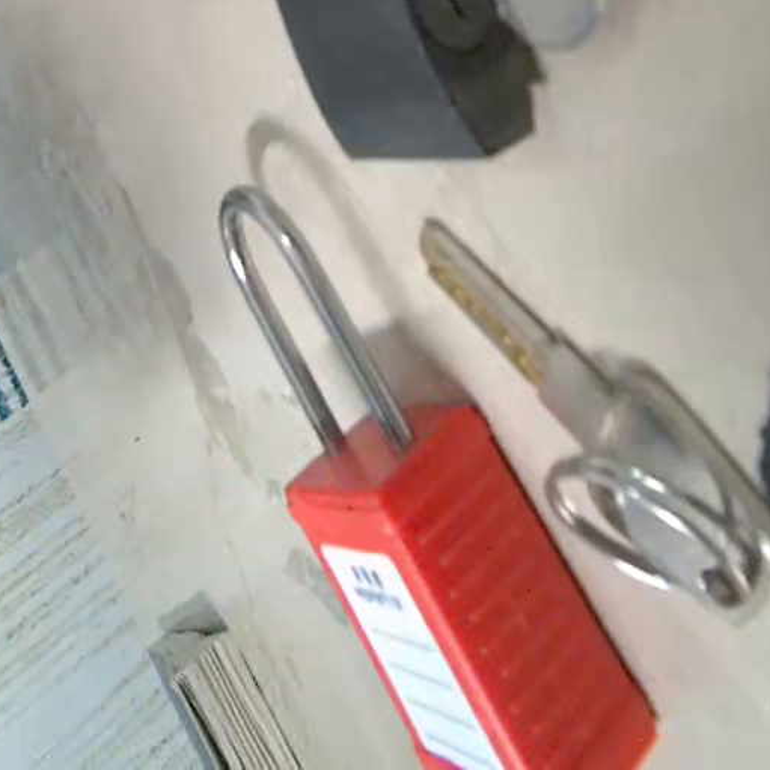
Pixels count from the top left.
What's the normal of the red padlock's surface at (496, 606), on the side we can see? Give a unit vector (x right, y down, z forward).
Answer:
x=0.37, y=-0.05, z=-0.93
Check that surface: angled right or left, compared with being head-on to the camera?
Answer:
Right
